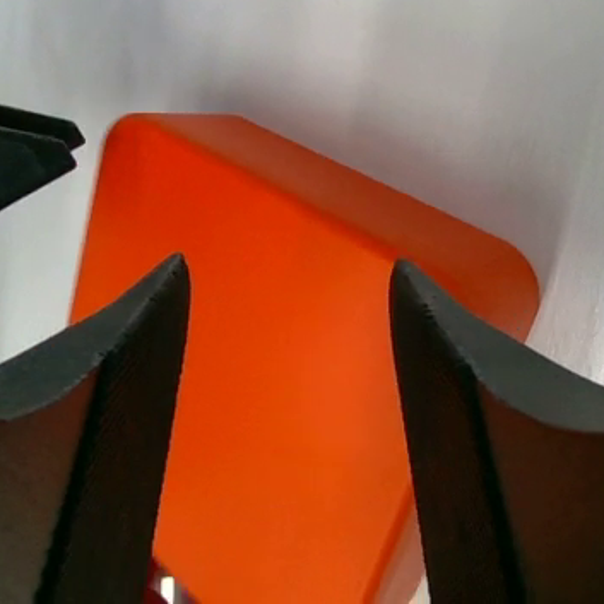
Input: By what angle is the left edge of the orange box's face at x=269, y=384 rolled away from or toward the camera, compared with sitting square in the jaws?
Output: away by 37°
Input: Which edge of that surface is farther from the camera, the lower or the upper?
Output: lower
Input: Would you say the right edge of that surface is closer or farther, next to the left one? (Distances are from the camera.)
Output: closer
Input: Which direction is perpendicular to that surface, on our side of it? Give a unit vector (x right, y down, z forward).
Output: (-0.60, 0.19, -0.78)
